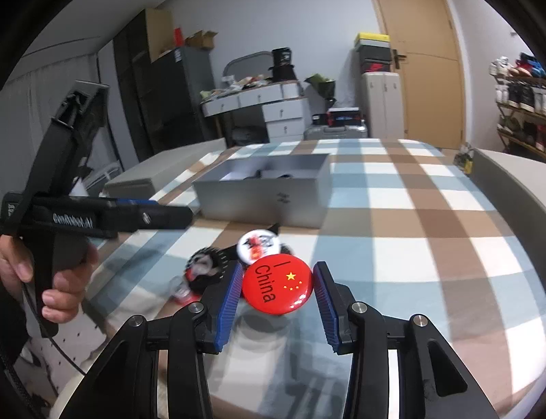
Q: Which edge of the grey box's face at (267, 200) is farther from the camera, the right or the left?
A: left
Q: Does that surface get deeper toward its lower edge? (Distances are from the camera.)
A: yes
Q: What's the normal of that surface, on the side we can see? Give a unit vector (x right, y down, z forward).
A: (-0.38, 0.50, -0.78)
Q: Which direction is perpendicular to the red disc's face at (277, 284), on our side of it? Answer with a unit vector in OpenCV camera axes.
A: (-0.08, -0.78, -0.62)
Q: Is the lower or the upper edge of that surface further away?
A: upper
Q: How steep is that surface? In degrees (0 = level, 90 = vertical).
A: 10 deg
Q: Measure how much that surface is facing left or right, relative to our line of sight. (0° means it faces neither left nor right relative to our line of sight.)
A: left by 4 deg
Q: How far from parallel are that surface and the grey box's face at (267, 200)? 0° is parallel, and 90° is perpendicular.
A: 83 deg
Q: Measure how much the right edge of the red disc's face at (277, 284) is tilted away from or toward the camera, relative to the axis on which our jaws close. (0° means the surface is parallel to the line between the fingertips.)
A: toward by 4 deg
